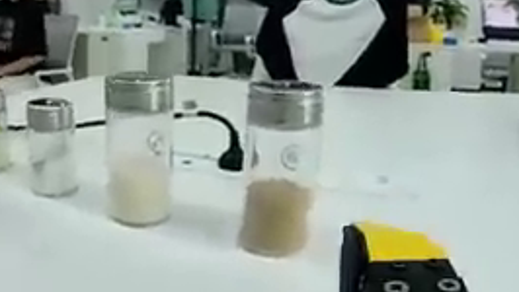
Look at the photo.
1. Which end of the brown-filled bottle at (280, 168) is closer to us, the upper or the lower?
the upper end
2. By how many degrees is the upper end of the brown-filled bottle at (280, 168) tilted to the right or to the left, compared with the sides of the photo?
6° to the right
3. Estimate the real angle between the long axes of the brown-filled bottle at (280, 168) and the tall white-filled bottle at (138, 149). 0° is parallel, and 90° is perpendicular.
3°
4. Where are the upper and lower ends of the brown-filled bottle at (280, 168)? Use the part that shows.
(288, 80) and (268, 256)
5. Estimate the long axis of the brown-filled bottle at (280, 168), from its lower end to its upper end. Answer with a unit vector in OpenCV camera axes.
(0.06, -0.95, -0.30)
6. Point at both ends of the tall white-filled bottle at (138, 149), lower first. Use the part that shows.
(142, 227) and (134, 72)
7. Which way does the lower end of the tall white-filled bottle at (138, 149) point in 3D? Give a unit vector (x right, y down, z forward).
(-0.01, 0.95, 0.31)
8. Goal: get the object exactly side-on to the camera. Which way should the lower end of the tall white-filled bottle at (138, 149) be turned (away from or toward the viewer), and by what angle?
turn it 19° toward the viewer
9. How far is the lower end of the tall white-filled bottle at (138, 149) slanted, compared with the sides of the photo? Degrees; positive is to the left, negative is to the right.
-3
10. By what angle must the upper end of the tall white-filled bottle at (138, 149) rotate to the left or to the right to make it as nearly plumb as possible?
turn it 2° to the right
